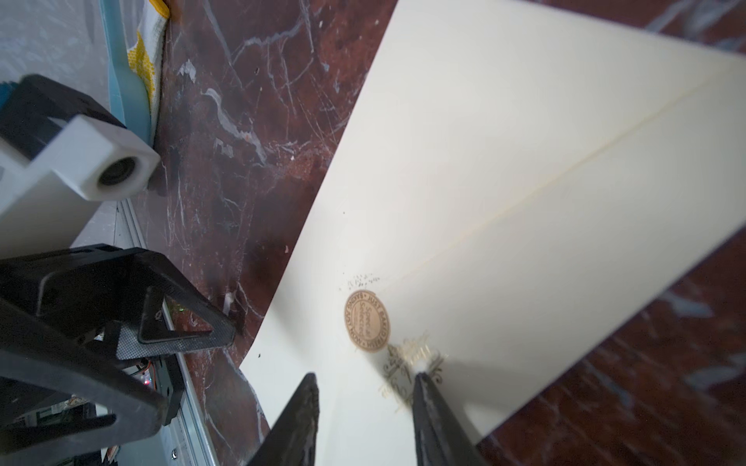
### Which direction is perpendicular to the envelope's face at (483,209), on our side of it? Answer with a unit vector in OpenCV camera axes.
(-0.62, 0.01, -0.79)

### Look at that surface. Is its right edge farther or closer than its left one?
Closer

